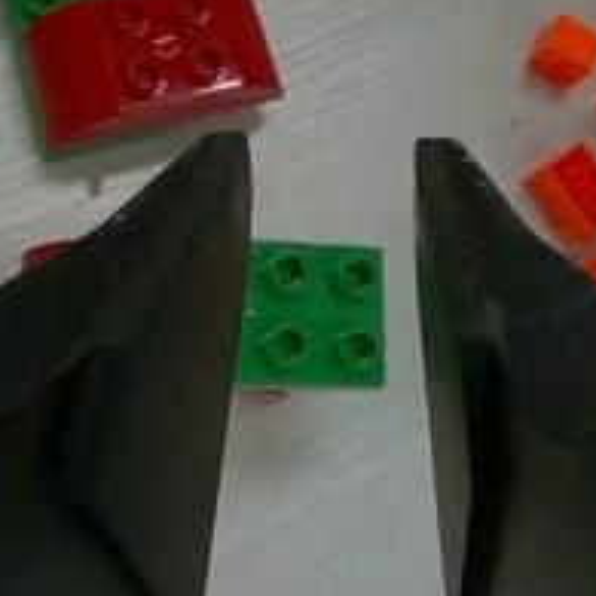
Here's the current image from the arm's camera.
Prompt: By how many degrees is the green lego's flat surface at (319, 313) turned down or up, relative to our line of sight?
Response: up by 10 degrees

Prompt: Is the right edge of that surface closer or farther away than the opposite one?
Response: farther away

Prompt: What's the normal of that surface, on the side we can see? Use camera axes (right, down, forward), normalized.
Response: x=0.29, y=-0.17, z=-0.94

